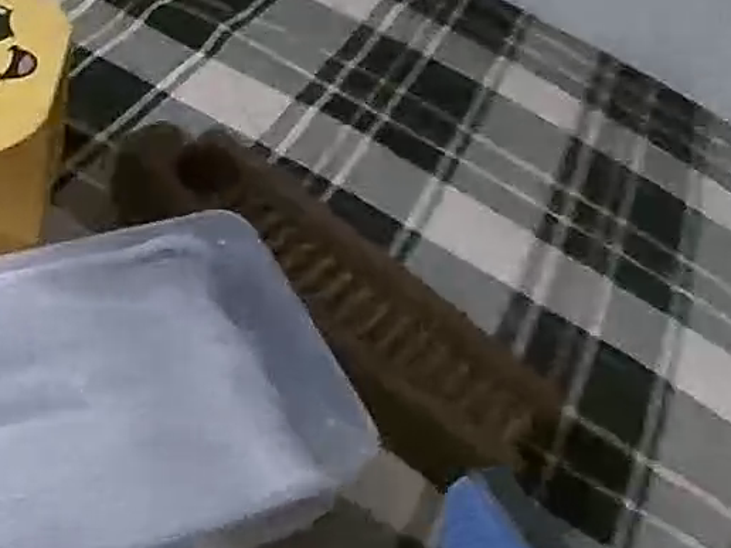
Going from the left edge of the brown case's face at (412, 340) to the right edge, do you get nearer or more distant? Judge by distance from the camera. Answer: more distant
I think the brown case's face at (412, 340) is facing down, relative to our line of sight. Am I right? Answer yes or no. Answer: no
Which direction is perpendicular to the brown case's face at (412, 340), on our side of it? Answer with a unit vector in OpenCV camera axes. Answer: (0.27, -0.57, -0.78)
